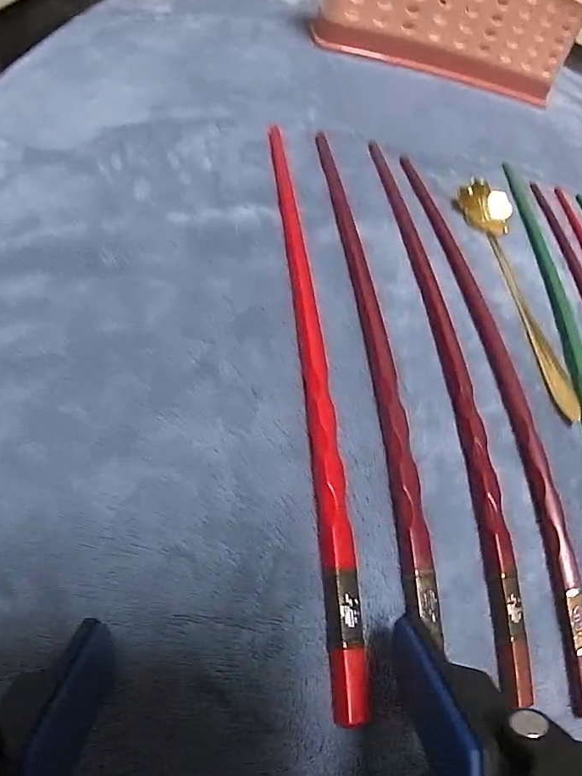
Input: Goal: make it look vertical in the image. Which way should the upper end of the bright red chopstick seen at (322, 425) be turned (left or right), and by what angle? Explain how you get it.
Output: Ends: upper (273, 126); lower (352, 728)
Result: turn it right by 7°
